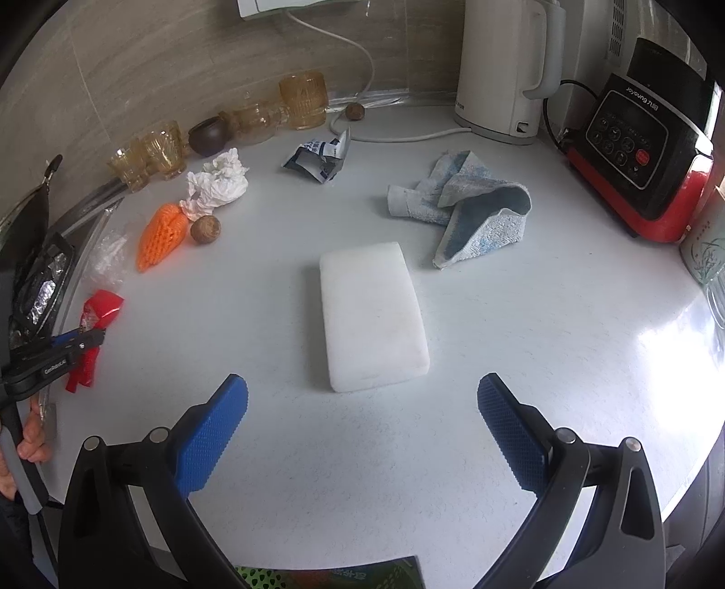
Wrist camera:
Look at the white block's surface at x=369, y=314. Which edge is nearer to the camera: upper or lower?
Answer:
the lower edge
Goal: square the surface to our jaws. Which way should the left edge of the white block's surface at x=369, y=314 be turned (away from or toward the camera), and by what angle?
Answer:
turn it toward the camera by 5 deg
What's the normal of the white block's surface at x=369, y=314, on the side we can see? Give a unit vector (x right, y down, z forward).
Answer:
(-0.08, -0.54, -0.84)
